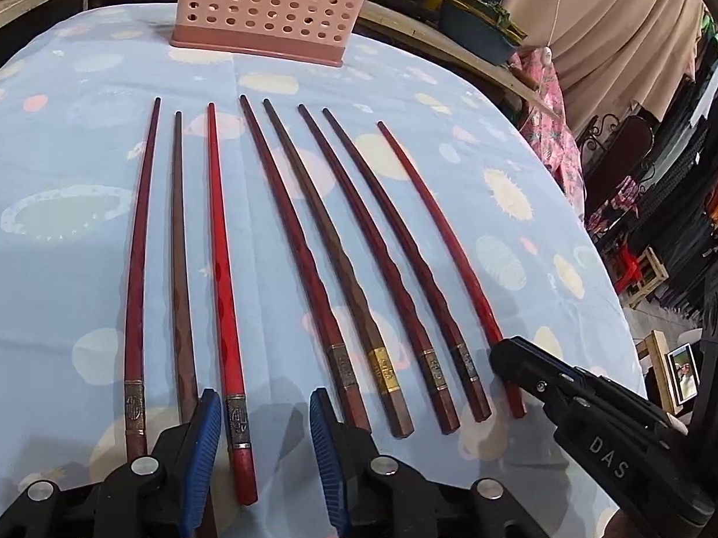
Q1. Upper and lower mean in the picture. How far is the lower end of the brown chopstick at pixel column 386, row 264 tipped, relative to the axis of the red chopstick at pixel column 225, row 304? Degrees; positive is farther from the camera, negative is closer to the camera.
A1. 3

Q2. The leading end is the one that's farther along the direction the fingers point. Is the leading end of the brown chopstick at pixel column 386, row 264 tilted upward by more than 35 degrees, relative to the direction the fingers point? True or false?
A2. True.

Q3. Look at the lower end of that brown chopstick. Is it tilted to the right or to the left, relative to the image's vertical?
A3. To the right.

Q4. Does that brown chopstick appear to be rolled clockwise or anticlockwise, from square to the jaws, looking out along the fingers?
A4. Anticlockwise.

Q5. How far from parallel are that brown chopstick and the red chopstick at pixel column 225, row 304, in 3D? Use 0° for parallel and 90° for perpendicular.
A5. 6 degrees.

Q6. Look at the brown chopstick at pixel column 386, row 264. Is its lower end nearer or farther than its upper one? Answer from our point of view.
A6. Nearer.

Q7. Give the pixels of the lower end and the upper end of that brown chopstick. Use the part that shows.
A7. column 451, row 432 and column 300, row 105

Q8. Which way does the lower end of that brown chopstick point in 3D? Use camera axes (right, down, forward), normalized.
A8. [0.35, 0.82, -0.45]

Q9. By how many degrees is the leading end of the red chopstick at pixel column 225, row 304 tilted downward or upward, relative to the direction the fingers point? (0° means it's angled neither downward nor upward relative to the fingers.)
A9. 47 degrees upward.

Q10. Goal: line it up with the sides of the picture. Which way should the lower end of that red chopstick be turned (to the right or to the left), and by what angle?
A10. Turn it 5 degrees to the left.

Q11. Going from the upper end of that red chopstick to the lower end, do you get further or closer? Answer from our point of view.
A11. Closer.

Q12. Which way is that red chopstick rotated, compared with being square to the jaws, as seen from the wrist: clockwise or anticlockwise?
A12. Anticlockwise.

